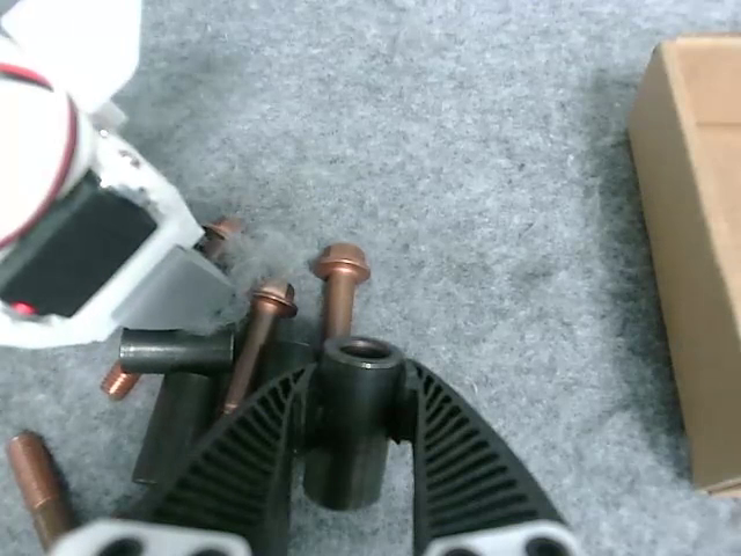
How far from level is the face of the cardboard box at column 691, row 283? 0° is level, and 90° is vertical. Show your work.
Normal (right, down, forward): (-0.99, -0.04, 0.13)
Up: (-0.07, -0.49, -0.87)
Result: 88 degrees.
